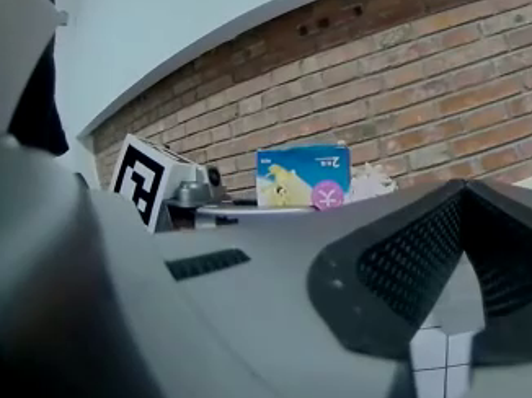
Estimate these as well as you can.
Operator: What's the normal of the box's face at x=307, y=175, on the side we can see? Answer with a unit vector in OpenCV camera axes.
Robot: x=-0.51, y=0.12, z=-0.85
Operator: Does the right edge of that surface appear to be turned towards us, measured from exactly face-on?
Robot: yep
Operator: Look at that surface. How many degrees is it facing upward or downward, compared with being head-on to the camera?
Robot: 3° downward
